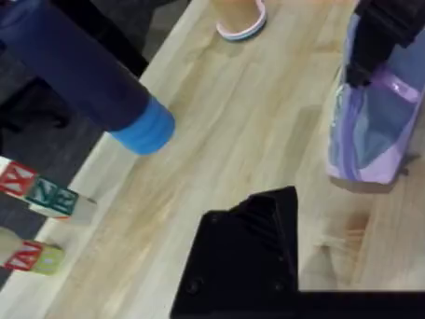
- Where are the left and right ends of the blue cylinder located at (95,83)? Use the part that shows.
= (6,4) and (163,144)
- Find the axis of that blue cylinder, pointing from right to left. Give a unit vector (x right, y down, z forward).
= (-0.52, -0.54, -0.66)
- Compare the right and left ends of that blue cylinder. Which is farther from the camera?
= the right end
